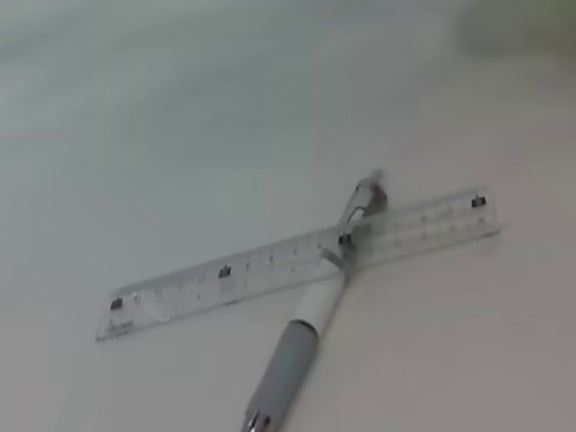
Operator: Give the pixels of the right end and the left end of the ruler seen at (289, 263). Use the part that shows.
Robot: (496, 206) and (92, 318)
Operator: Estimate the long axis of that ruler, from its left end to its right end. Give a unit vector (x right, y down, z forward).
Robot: x=0.95, y=-0.29, z=-0.09
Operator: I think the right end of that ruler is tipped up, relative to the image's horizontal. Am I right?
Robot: Yes.
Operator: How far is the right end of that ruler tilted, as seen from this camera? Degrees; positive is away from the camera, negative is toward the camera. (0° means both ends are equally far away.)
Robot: -6
